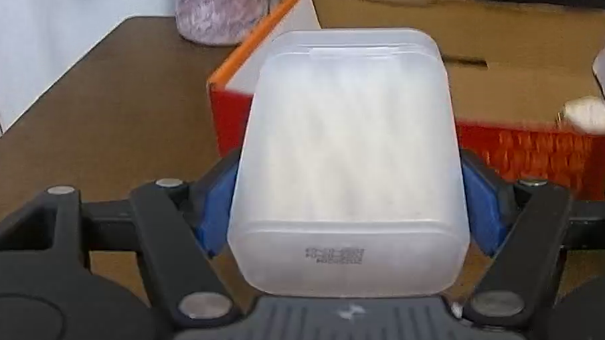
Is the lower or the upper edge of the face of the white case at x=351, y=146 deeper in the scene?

upper

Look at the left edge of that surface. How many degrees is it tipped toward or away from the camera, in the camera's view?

0 degrees

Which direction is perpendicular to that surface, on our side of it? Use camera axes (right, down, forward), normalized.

x=-0.07, y=-0.62, z=-0.78

